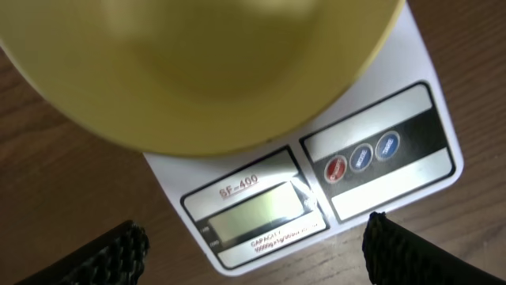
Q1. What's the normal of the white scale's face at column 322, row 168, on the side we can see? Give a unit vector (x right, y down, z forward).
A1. x=-0.03, y=0.25, z=-0.97

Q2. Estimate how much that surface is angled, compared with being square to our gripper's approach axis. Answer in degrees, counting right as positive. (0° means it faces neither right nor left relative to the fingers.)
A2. -1

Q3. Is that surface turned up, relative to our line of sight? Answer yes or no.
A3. No

